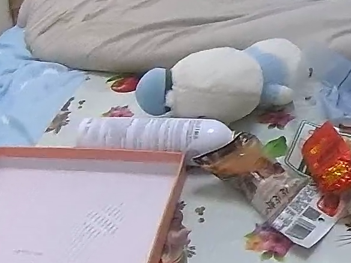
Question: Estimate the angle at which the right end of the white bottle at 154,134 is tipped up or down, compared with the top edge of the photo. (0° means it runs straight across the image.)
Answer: 3° down.

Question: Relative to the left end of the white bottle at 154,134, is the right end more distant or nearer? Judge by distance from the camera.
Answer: Nearer.

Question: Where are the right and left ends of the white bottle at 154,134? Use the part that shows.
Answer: 234,140 and 75,131

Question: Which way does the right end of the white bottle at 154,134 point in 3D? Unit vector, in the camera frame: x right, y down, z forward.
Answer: [0.96, 0.08, -0.25]

